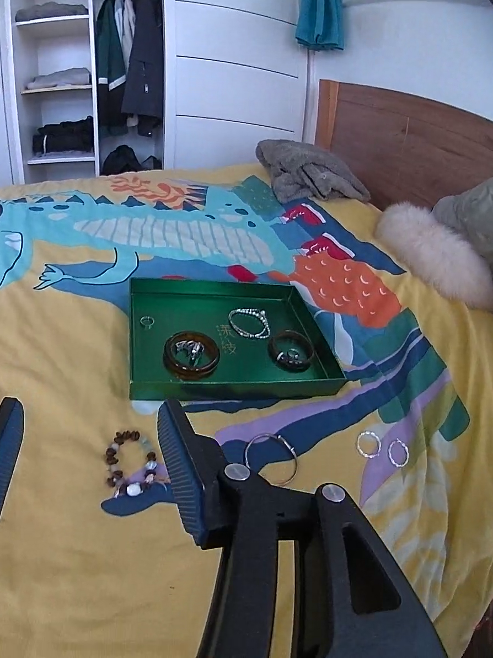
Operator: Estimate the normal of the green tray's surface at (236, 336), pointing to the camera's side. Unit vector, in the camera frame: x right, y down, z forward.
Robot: (0.25, -0.74, -0.62)
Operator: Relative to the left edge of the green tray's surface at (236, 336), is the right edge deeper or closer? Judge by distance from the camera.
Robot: Deeper
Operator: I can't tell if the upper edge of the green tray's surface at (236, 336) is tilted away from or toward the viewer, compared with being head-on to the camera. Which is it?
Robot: Away
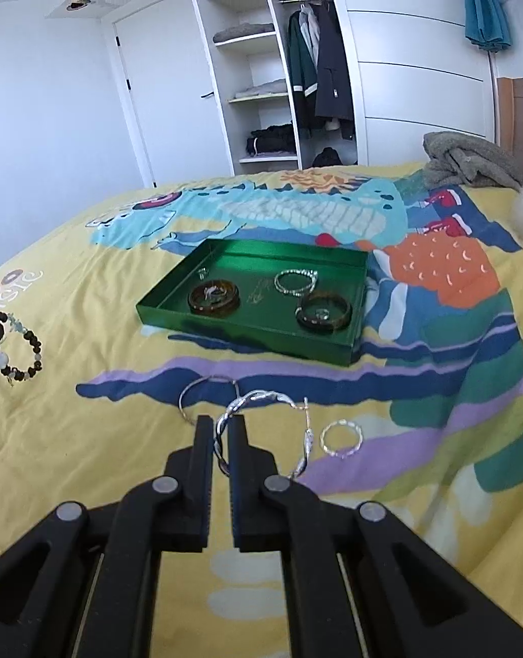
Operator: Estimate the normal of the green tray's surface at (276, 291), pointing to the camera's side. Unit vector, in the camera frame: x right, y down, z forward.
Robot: (-0.11, -0.75, -0.66)
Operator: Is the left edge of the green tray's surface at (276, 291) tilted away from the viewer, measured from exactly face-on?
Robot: Yes
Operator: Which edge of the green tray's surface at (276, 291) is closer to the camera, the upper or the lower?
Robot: Lower
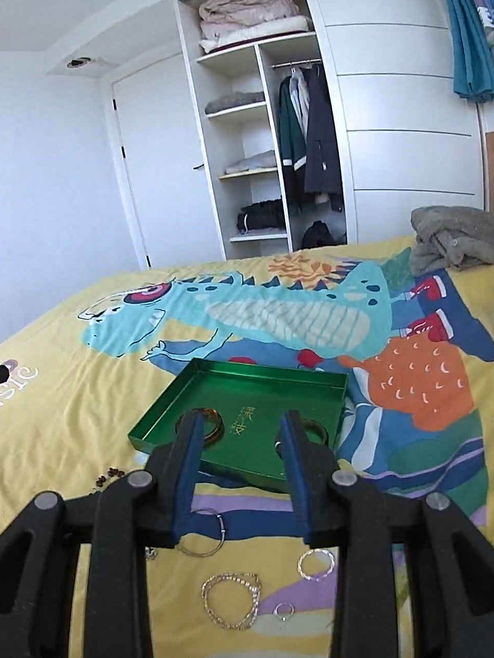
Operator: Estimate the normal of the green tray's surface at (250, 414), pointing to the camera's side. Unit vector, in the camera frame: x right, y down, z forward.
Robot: (-0.16, -0.85, -0.50)
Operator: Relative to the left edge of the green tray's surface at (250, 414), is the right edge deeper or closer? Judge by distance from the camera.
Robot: Closer
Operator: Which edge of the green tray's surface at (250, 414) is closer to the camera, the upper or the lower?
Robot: Lower
